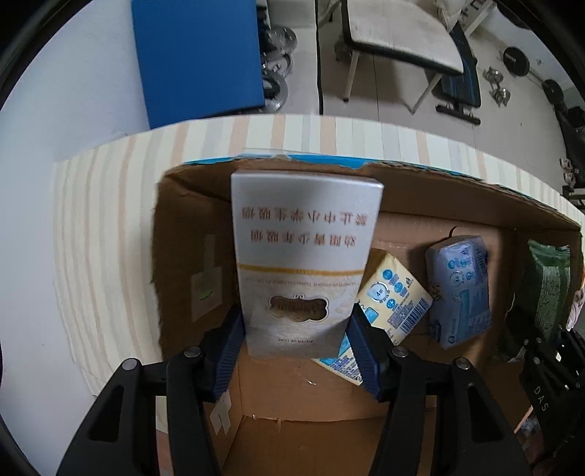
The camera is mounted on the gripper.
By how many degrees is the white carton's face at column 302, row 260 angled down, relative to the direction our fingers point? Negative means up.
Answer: 14
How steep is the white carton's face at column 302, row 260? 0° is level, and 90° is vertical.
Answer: 23°.
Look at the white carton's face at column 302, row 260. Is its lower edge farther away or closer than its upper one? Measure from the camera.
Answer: Farther away.
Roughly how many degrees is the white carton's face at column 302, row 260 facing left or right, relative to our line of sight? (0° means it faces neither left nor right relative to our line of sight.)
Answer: Left by 1°.
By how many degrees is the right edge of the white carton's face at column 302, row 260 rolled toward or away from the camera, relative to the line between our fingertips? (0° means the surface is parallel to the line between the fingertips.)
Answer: Toward the camera by 3°.
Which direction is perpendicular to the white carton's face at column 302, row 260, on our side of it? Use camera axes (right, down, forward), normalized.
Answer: [-0.05, 0.45, -0.89]
